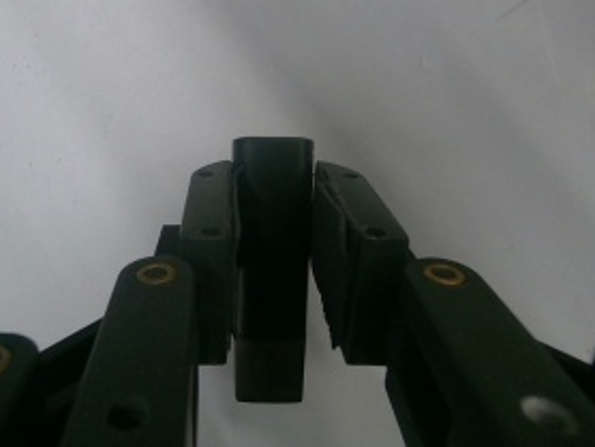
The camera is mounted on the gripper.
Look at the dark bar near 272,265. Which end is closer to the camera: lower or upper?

upper

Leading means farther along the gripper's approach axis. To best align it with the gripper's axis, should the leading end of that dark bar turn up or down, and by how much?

turn it down by 74°

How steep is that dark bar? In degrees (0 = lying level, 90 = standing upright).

13°

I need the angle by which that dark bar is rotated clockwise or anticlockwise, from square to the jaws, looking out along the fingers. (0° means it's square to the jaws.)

clockwise by 2°

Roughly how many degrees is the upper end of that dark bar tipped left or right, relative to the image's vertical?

right by 2°

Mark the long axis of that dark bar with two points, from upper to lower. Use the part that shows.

276,138 and 267,402

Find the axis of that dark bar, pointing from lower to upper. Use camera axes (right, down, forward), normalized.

[0.04, -0.99, -0.10]

